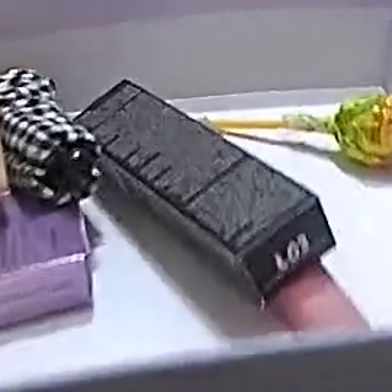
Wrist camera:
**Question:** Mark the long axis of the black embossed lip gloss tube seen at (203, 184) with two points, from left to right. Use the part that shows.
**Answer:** (90, 99) and (316, 272)

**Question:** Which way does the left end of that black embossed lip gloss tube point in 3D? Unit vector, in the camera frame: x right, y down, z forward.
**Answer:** (-0.48, -0.39, 0.79)

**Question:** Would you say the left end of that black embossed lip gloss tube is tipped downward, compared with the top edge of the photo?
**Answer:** no

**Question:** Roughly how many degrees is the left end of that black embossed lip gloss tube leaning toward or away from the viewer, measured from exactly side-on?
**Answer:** away by 54 degrees

